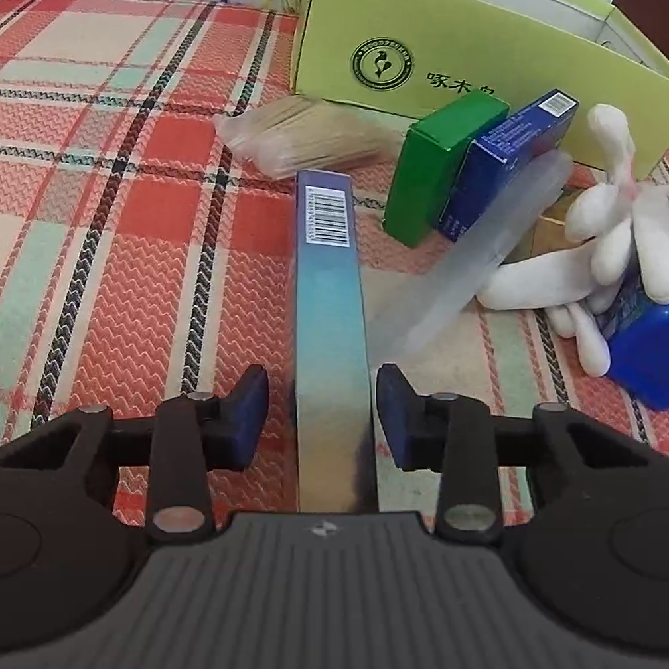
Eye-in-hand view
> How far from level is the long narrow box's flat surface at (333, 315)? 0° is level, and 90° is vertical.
4°
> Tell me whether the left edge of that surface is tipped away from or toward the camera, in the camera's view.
Toward
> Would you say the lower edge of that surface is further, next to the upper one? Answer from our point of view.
No
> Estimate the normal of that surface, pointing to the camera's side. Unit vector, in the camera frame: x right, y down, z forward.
[0.19, -0.45, -0.87]
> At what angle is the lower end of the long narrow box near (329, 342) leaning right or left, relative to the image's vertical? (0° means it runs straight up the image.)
2° right
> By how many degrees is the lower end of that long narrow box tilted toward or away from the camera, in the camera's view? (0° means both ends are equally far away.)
31° toward
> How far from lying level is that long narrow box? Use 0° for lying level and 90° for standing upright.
2°
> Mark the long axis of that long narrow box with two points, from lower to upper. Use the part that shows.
(335, 513) and (322, 169)
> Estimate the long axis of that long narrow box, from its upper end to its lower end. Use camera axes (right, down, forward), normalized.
[0.04, 0.88, -0.47]
